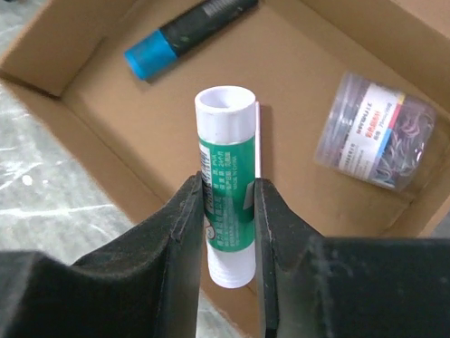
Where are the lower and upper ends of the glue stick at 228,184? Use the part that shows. 232,288 and 224,86
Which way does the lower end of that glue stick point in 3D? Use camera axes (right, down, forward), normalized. (0.04, 0.84, 0.54)
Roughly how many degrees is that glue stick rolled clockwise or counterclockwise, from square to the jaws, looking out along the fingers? 0°
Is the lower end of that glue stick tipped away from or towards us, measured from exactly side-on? away from us
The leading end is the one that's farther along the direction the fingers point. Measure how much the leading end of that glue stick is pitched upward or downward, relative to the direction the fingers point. upward by 69°
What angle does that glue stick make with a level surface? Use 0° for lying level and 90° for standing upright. 37°
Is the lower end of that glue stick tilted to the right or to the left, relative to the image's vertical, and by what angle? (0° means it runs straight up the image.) to the right by 2°
